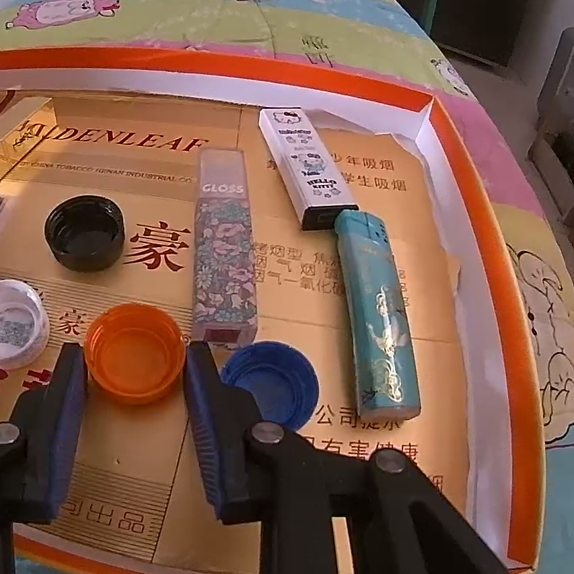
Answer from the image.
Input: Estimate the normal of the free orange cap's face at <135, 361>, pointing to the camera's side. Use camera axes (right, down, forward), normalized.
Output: x=0.30, y=-0.31, z=-0.90
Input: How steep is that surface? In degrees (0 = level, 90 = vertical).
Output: 14°
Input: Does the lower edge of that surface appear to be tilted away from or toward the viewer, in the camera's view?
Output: toward the viewer
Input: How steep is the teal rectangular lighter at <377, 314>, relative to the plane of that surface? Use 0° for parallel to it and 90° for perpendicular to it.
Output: 12°
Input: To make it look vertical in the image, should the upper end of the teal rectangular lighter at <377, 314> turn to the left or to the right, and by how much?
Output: turn it 8° to the right
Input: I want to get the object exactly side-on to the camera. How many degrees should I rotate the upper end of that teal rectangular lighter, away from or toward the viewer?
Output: turn it 28° toward the viewer
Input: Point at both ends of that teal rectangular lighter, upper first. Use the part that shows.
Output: <357, 207> and <387, 422>
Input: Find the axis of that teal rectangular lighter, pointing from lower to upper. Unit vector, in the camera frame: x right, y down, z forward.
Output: x=-0.05, y=-0.86, z=0.52
